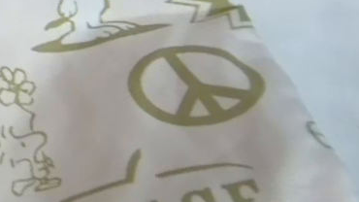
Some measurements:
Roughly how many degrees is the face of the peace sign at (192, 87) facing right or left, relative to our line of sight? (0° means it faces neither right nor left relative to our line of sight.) Left by 10 degrees
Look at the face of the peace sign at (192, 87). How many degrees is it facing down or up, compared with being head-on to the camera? Up by 39 degrees
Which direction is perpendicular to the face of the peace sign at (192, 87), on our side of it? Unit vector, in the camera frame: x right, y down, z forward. x=-0.14, y=-0.61, z=-0.78
